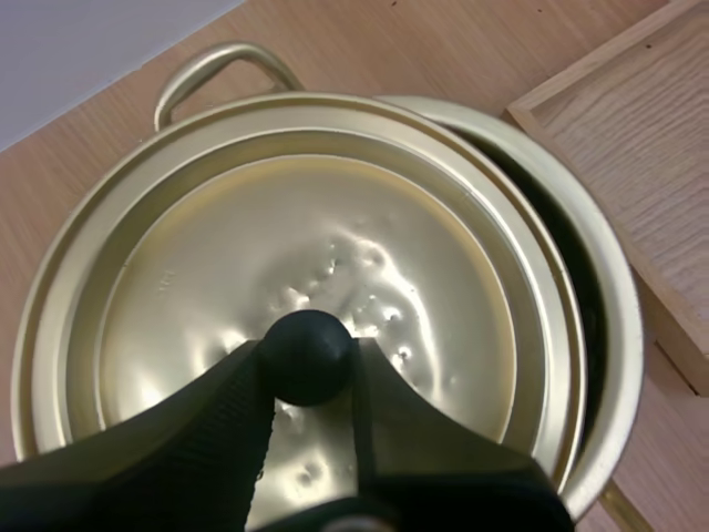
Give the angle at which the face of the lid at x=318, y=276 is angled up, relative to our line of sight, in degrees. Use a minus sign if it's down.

6

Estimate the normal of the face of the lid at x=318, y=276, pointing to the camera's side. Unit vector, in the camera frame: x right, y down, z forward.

(-0.03, -0.12, -0.99)

